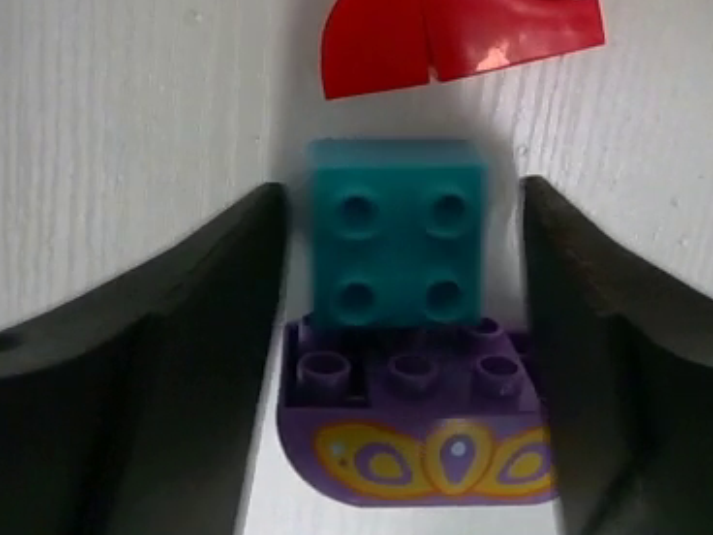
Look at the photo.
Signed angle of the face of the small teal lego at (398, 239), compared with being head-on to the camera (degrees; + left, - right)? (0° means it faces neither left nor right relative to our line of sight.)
-5
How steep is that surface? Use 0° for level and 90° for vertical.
2°
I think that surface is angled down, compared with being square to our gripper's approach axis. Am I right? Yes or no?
no
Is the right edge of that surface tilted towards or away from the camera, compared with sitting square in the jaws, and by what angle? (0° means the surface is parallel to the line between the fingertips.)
7° away
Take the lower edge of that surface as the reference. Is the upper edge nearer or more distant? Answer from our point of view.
nearer
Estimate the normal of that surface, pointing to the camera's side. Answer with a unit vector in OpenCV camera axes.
[0.03, 0.40, -0.91]
